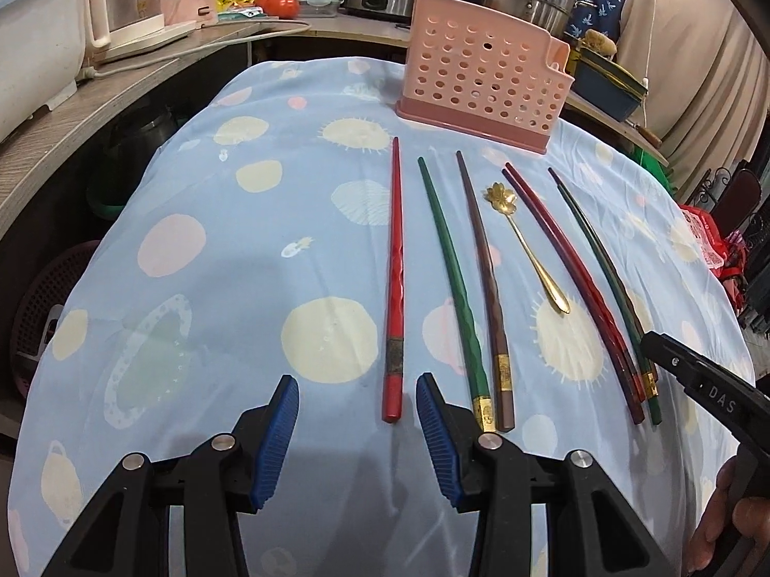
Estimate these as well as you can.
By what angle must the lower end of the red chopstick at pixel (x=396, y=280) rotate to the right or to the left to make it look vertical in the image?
turn it to the right by 1°
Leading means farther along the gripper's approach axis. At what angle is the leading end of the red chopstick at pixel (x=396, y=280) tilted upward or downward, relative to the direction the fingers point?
upward by 41°
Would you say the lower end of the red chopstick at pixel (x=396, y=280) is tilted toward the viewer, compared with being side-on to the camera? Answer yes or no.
yes
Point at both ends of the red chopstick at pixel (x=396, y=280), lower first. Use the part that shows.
(x=391, y=423) and (x=395, y=137)
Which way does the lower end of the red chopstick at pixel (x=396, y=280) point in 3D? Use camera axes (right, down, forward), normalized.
(-0.03, 0.81, -0.58)
